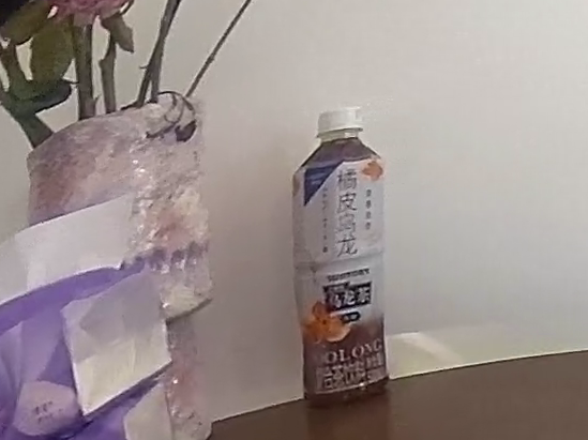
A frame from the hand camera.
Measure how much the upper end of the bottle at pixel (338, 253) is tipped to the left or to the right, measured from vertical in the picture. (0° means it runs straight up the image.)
Left by 2°.
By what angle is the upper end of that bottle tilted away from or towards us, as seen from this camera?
Towards by 3°.
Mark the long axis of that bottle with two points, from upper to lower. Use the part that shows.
(339, 108) and (348, 399)
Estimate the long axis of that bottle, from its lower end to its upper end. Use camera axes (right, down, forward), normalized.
x=-0.12, y=-0.99, z=0.00
